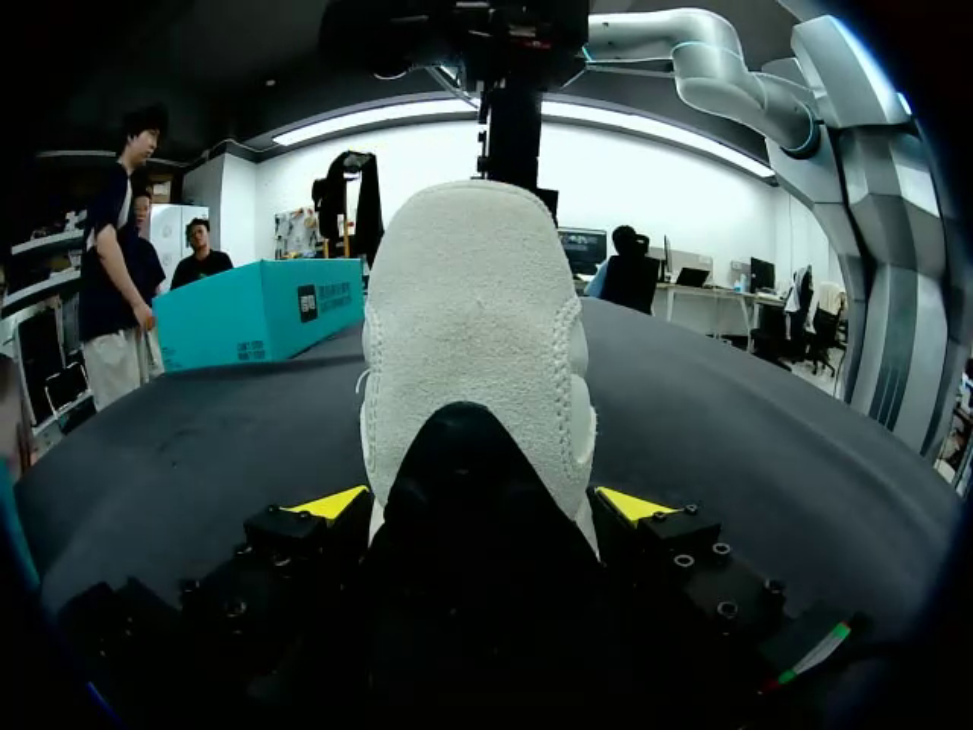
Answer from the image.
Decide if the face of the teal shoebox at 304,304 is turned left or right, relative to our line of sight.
Right
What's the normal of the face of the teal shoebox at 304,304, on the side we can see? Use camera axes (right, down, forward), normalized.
[1.00, -0.06, -0.01]
